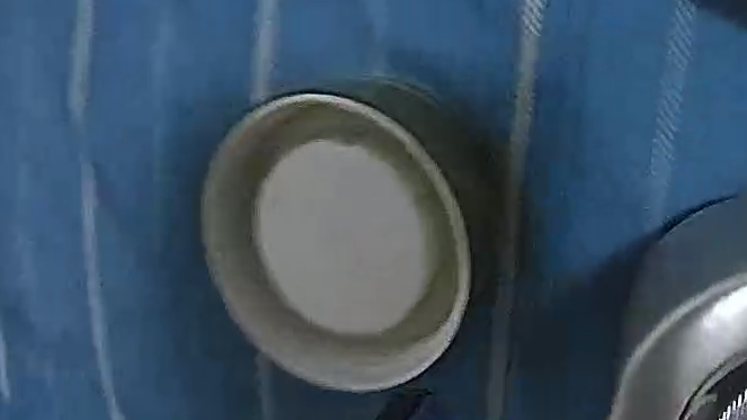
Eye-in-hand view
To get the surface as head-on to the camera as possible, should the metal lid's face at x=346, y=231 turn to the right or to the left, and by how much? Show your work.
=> Normal (right, down, forward): (-0.38, 0.26, -0.89)
Result: turn it 26 deg right
